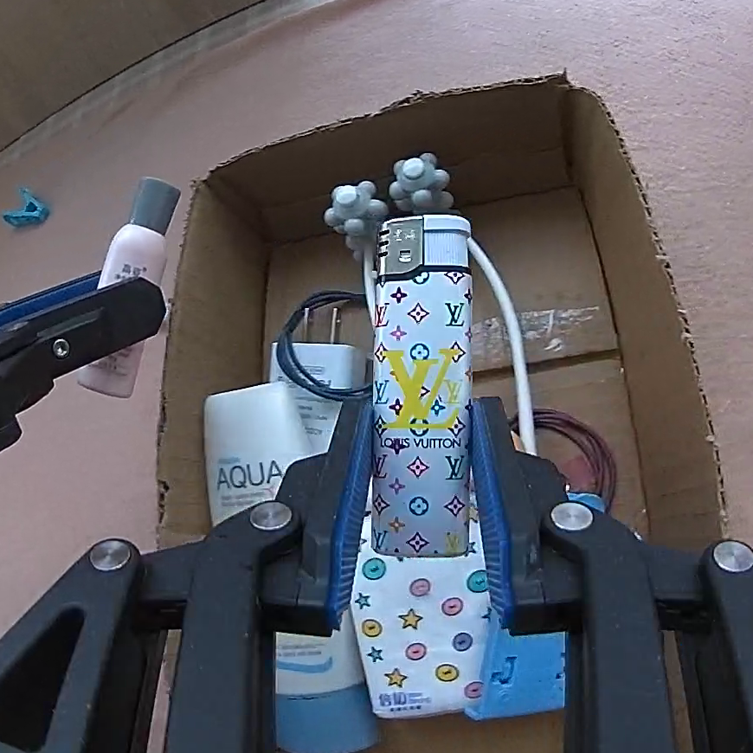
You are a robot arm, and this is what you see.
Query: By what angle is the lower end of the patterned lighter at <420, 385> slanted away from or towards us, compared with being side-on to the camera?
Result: towards us by 4°
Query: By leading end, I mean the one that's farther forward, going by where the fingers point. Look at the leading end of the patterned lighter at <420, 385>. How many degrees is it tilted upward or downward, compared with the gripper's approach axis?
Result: upward by 60°
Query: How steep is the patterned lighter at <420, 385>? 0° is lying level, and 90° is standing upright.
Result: 10°
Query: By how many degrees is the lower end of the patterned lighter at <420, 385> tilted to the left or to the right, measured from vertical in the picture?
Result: to the left by 1°
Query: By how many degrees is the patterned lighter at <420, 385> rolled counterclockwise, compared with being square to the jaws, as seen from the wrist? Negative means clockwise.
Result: -1
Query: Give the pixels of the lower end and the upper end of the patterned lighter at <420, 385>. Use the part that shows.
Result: <417, 556> and <423, 213>
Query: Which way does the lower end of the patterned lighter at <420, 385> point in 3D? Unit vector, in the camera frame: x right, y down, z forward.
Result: x=-0.03, y=1.00, z=-0.08
